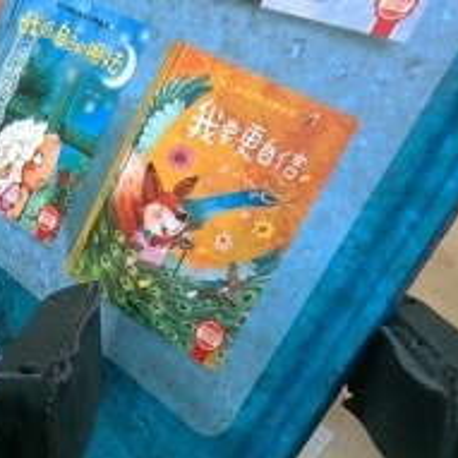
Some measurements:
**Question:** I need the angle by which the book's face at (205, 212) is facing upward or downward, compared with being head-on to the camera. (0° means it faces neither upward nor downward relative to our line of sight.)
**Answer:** 8° upward.

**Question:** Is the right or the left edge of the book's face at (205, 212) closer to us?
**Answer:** The right edge.

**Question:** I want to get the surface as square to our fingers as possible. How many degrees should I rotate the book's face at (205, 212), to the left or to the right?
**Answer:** Turn it 30° to the right.

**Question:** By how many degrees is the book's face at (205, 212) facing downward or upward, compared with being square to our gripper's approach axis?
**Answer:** 18° upward.

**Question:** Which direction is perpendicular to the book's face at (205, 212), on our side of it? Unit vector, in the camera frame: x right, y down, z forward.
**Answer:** (-0.39, -0.11, -0.91)

